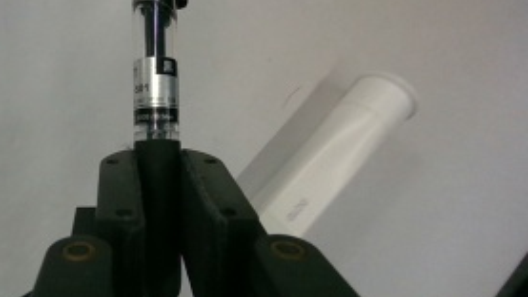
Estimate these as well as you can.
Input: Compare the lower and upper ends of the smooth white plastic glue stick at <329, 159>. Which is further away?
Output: the upper end
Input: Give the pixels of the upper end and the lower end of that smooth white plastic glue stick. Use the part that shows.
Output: <401, 79> and <265, 229>
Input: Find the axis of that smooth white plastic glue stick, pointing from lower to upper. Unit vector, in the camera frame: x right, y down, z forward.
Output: (0.62, -0.69, 0.37)
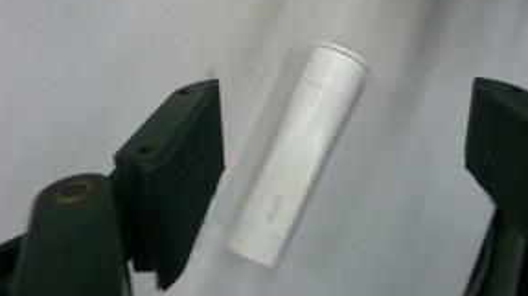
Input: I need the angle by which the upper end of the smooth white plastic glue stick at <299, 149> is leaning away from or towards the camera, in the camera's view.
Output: 1° towards the camera
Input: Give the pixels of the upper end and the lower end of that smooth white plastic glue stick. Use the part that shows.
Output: <345, 50> and <248, 258>
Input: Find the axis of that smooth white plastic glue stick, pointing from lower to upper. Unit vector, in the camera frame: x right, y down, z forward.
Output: (0.43, -0.90, -0.05)
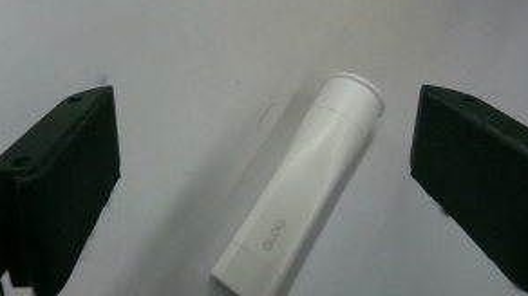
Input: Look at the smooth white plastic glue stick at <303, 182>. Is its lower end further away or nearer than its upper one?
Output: nearer
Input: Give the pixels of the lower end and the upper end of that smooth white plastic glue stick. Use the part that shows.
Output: <236, 294> and <364, 79>
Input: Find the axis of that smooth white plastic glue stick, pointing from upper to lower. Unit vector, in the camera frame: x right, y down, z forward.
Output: (-0.53, 0.77, -0.37)
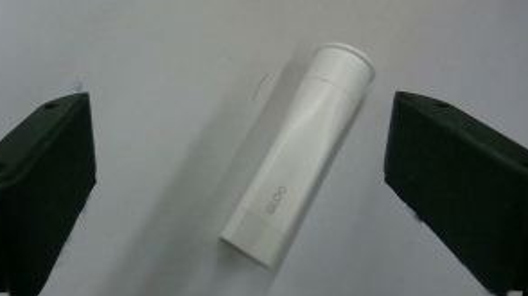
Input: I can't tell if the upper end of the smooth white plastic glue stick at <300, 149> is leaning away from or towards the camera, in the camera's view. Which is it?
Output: away from the camera
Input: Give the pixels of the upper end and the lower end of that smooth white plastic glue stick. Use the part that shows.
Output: <351, 47> and <247, 254>
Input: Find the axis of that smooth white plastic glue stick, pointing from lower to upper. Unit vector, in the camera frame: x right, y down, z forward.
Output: (0.46, -0.84, 0.28)
